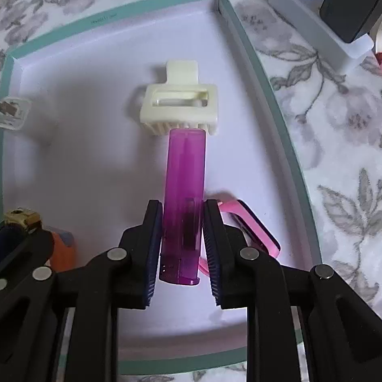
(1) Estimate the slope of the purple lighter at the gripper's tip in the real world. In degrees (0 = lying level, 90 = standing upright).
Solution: 7 deg
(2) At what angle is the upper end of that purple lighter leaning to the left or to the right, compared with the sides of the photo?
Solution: 5 deg to the right
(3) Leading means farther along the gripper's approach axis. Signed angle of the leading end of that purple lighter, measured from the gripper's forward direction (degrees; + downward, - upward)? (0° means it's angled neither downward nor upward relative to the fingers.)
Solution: -65
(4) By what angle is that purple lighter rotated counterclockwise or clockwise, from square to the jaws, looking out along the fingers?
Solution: 6 deg clockwise
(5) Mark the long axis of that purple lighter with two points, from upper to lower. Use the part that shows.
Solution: <190, 128> and <176, 284>
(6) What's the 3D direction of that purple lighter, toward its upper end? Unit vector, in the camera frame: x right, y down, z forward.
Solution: x=0.09, y=-1.00, z=-0.01
